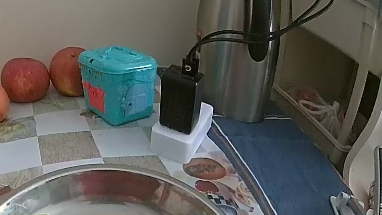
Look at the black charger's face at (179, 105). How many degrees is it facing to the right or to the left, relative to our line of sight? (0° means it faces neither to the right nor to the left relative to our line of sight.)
To the left by 18°
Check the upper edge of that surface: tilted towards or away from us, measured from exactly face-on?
Towards us
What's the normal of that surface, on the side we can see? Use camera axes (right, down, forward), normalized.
x=-0.25, y=0.41, z=-0.88
